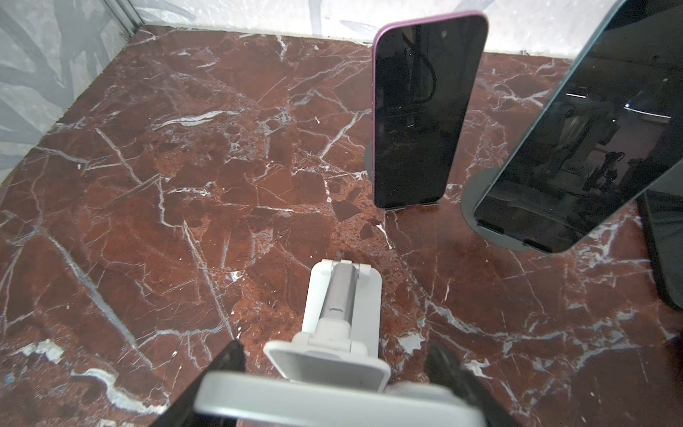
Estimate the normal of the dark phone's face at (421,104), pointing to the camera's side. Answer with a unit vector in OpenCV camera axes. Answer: (0.06, 0.72, -0.69)
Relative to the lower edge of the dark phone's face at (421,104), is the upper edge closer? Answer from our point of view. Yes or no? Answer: yes
